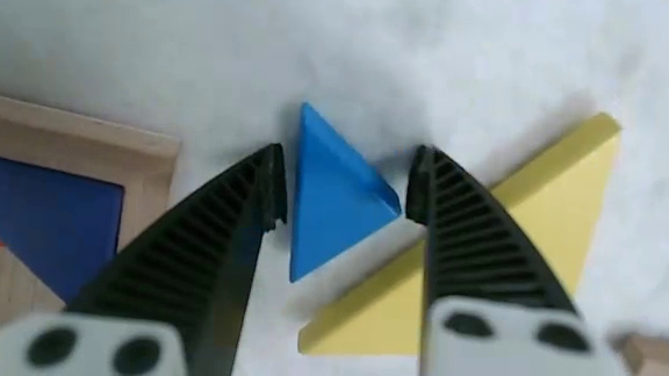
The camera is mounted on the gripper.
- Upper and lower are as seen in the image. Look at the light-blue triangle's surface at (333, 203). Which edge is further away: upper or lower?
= the lower edge
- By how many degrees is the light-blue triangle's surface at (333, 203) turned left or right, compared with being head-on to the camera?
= left by 1 deg
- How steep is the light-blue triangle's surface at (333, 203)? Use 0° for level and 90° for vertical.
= 0 deg
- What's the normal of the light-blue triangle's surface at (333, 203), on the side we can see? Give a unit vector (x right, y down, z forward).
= x=-0.01, y=0.58, z=-0.81
